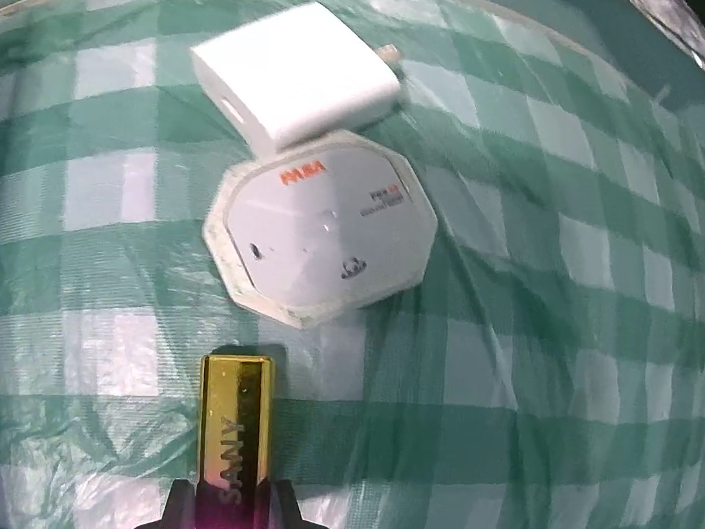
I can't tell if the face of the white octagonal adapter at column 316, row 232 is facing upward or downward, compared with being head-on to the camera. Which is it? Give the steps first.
Normal (right, down, forward): (0.23, -0.18, -0.96)
Result: up
